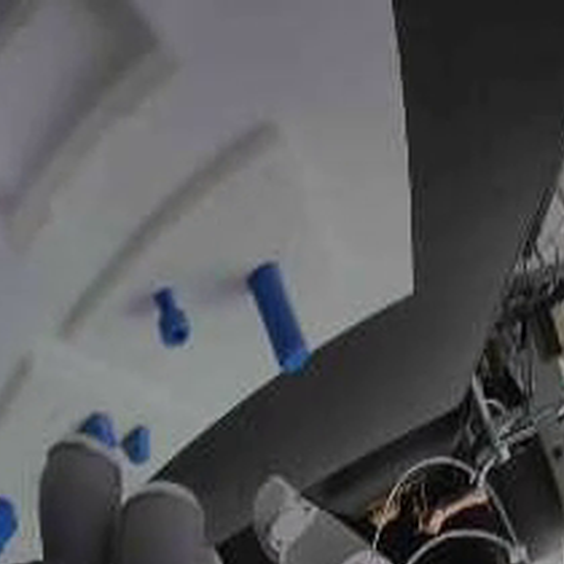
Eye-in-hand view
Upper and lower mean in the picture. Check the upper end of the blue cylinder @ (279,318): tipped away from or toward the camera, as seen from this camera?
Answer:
away
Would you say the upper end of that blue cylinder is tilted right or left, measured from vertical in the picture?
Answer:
left
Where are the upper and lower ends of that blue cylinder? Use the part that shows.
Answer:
(259,265) and (298,369)
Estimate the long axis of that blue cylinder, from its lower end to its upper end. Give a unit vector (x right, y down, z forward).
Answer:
x=-0.34, y=-0.72, z=0.61
